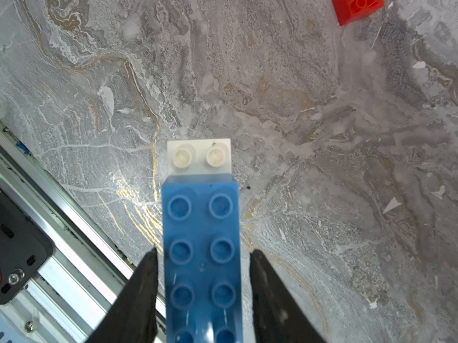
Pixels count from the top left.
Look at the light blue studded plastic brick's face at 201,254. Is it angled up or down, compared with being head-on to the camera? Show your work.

Normal (right, down, forward): [0.11, 0.08, -0.99]
Result: down

